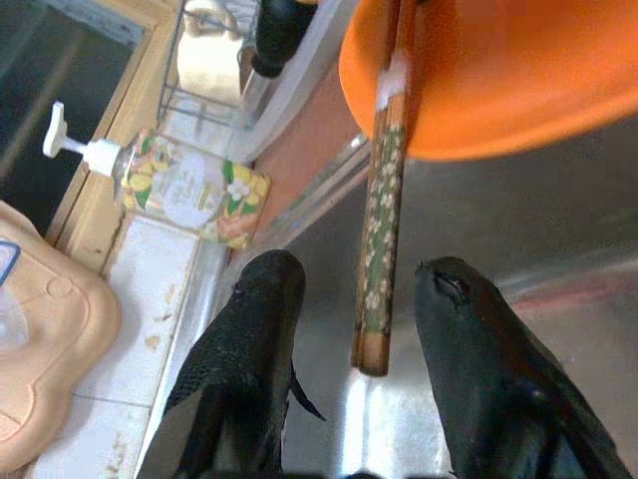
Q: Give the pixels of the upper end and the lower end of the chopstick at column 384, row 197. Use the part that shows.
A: column 400, row 0 and column 368, row 375
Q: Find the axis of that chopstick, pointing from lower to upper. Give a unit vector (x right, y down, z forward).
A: [0.14, -0.91, 0.40]
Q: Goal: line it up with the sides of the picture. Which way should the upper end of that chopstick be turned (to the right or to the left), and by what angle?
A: Turn it left by 5 degrees
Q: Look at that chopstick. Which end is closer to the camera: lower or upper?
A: Lower
